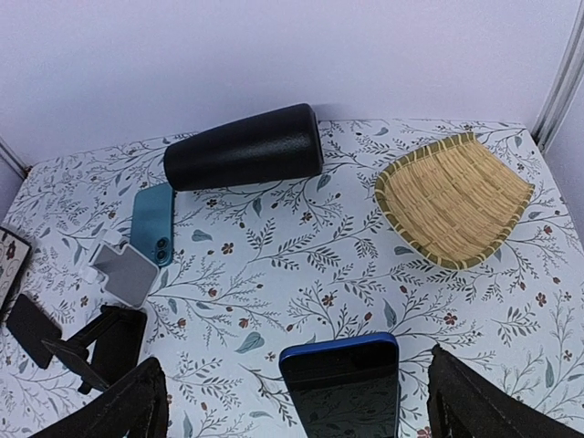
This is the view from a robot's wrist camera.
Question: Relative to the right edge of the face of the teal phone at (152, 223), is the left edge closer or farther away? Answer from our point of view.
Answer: Farther away

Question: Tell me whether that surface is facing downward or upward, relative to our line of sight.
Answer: Up

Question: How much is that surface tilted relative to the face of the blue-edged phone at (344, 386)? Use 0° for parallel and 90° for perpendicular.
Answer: 58°

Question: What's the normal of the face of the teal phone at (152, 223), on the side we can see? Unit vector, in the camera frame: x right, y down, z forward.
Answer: (-0.17, -0.54, -0.83)

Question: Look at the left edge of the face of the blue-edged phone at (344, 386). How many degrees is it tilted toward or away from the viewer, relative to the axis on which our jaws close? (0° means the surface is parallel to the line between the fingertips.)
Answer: 0°

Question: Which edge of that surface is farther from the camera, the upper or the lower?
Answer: Lower

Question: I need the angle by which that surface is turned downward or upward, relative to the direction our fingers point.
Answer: Up by 1°

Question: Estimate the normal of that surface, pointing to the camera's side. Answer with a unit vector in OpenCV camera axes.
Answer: (-0.01, 0.41, -0.91)

